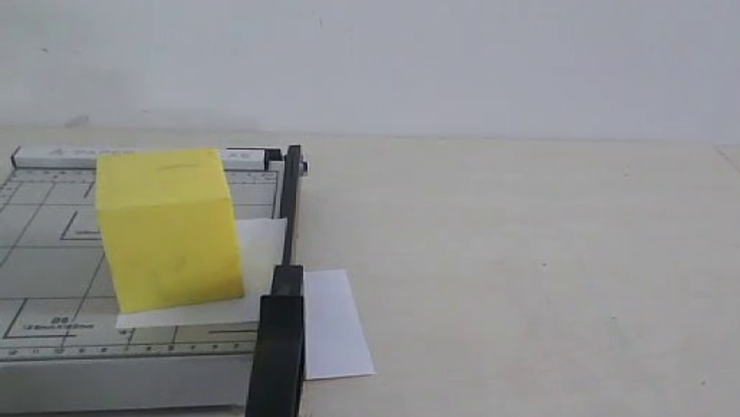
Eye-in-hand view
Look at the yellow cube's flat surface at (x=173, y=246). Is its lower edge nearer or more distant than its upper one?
more distant
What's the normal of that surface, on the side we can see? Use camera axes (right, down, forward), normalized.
[0.28, 0.45, -0.85]
